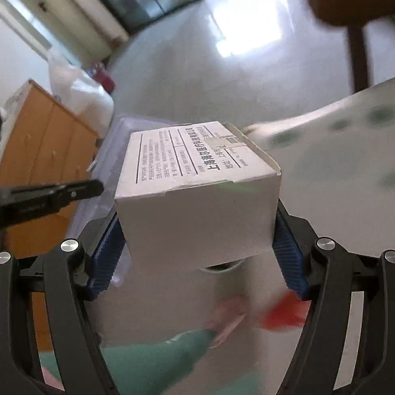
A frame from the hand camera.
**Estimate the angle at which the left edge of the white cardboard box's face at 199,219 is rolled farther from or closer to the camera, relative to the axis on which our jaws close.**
7 deg closer to the camera.

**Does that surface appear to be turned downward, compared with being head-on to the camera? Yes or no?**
Yes.

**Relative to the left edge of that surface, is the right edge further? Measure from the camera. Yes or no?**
Yes.

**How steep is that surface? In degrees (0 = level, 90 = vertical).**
59 deg.

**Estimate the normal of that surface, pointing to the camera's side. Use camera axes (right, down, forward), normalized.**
x=0.13, y=0.48, z=-0.87

